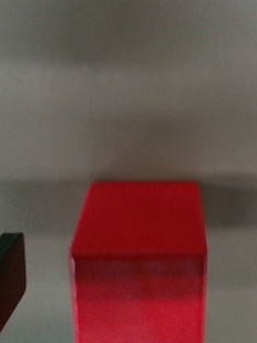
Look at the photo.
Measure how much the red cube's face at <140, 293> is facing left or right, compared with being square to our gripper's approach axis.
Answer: 2° right.
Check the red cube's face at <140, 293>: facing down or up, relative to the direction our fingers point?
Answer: Down.
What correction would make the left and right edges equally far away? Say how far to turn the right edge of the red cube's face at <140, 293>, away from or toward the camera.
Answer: Turn it 3° away from the camera.
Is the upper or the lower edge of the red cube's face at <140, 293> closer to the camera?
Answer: Upper.
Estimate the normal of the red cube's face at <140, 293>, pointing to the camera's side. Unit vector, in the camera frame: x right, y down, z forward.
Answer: (-0.07, 0.44, -0.89)
